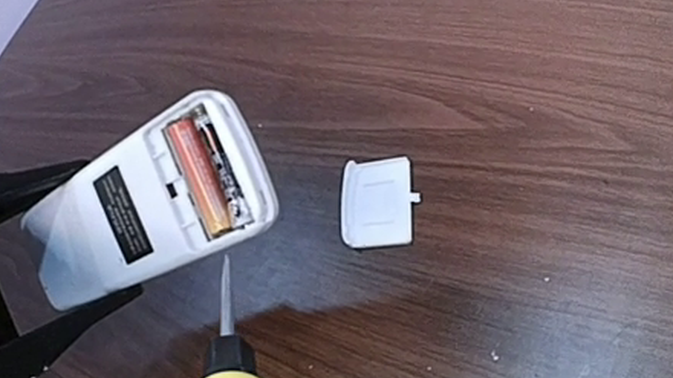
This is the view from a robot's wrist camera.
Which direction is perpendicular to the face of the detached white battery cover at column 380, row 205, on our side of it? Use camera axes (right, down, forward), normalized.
(-0.31, -0.46, -0.83)

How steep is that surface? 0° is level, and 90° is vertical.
1 degree

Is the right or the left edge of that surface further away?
the left edge

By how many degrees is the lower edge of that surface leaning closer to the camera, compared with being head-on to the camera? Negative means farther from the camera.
27

